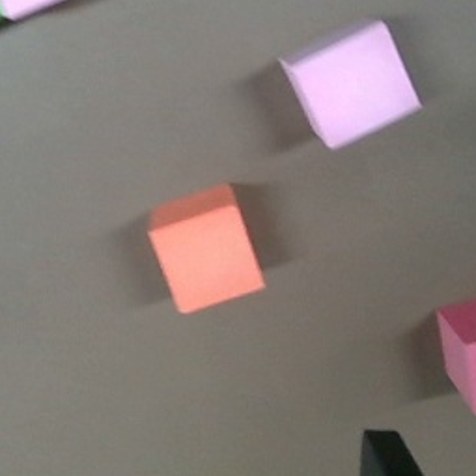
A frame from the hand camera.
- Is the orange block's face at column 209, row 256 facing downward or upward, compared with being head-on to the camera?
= Down
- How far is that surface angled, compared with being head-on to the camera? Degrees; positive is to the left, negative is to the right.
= -3
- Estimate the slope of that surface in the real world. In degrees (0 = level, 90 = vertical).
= 1°
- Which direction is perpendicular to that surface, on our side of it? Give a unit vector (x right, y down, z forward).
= [0.09, 0.31, -0.95]
